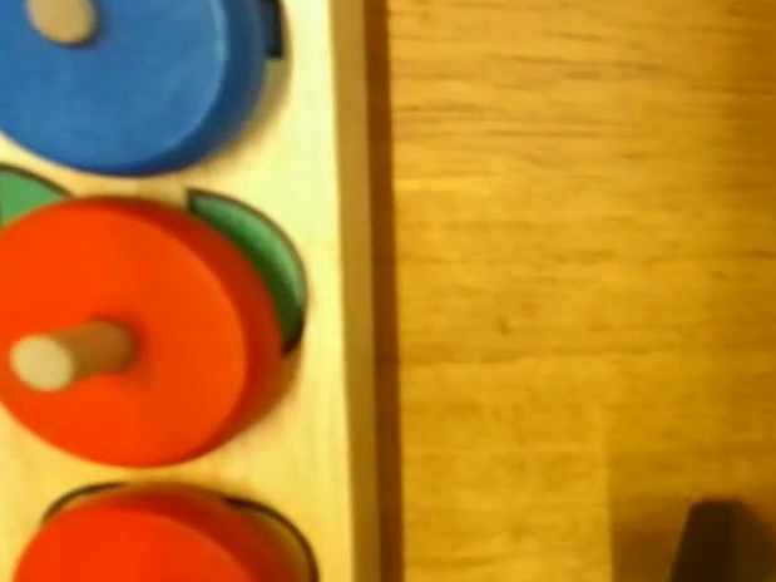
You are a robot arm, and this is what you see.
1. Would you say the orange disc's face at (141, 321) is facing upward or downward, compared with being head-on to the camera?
Down
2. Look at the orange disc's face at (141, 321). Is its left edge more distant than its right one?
Yes
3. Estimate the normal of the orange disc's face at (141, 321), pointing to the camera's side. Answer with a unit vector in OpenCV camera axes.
(-0.34, 0.17, -0.93)
